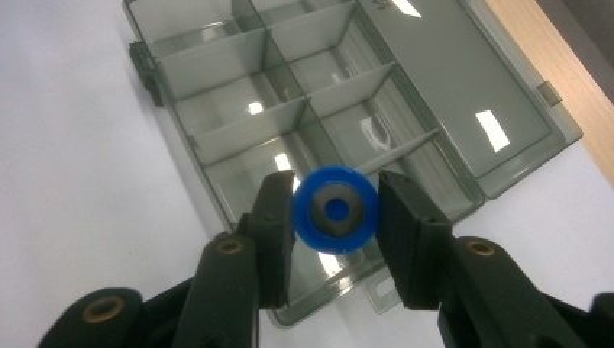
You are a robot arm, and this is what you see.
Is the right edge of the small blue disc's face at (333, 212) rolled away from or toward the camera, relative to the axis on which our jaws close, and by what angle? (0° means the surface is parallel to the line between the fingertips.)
toward the camera by 1 deg
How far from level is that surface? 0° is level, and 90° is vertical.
28 deg
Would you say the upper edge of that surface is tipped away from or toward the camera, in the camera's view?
toward the camera
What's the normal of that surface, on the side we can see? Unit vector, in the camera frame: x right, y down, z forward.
(-0.01, 0.16, -0.99)
